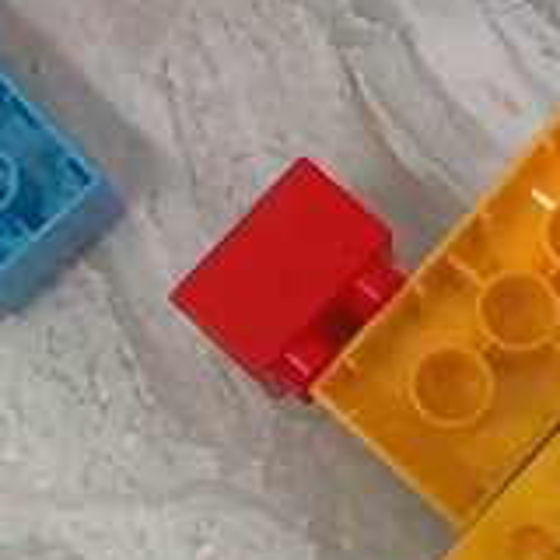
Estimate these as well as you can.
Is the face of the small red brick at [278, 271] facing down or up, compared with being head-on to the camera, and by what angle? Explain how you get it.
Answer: Normal (right, down, forward): [-0.07, -0.18, -0.98]
Result: up by 11 degrees
